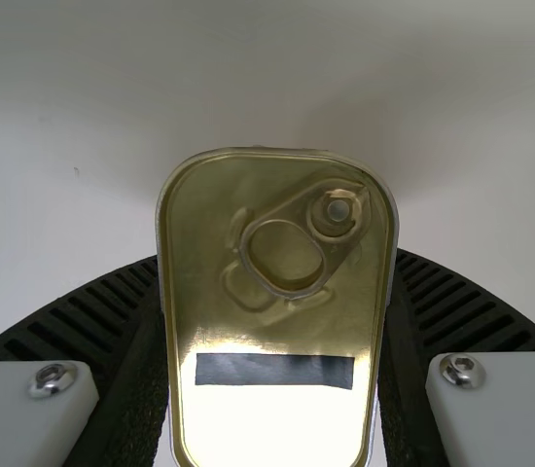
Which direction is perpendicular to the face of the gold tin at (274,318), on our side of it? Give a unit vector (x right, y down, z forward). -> [-0.08, 0.18, -0.98]
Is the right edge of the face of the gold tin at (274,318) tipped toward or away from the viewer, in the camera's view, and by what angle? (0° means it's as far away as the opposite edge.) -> Toward by 3 degrees
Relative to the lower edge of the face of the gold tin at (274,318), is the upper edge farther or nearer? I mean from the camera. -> Nearer
